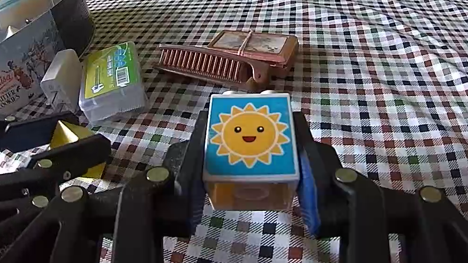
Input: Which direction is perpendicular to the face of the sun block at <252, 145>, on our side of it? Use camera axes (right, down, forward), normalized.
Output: x=-0.06, y=-0.57, z=-0.82
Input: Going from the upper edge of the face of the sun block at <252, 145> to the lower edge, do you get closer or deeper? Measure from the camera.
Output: Closer
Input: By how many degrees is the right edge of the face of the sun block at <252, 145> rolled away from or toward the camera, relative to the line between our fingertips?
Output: Toward the camera by 1 degree
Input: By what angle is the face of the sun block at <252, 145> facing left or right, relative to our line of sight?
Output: Left by 1 degree
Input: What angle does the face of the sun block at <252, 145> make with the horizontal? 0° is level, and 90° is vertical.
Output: 8 degrees
